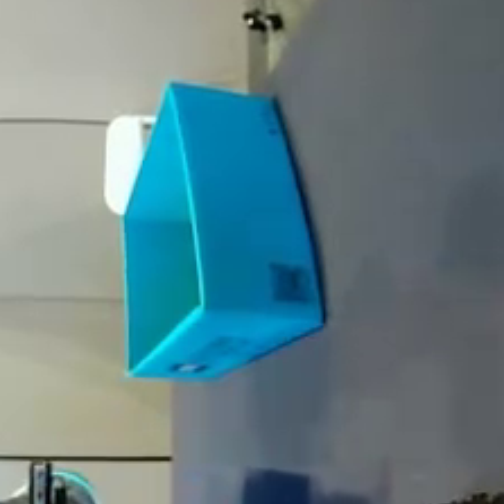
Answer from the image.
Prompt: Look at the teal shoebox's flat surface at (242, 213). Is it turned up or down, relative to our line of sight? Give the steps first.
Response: Normal (right, down, forward): (0.44, -0.41, -0.80)
Result: up

